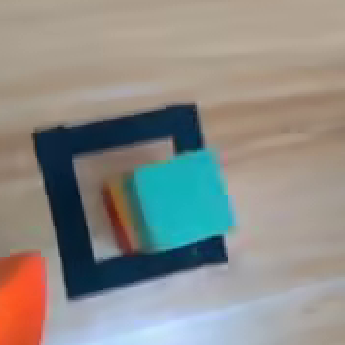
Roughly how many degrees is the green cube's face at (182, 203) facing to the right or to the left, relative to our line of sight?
16° to the right
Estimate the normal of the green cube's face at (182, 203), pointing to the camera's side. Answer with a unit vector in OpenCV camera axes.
[0.27, -0.05, -0.96]
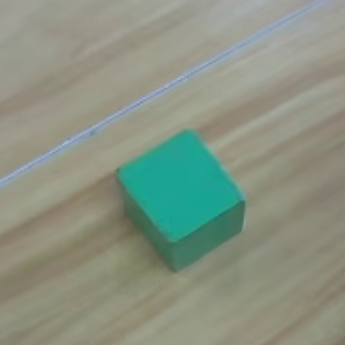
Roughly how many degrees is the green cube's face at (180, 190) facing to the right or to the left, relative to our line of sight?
3° to the left
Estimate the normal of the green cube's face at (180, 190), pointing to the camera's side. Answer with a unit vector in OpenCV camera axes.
[-0.05, -0.42, -0.91]
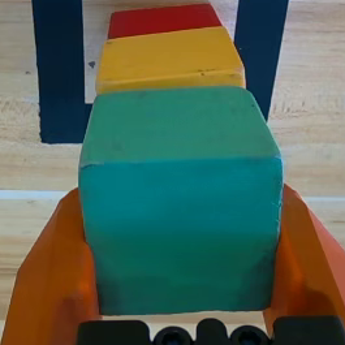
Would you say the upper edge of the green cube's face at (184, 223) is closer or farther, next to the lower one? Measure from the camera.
closer
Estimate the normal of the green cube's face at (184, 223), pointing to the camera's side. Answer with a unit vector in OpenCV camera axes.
[0.03, 0.44, -0.90]
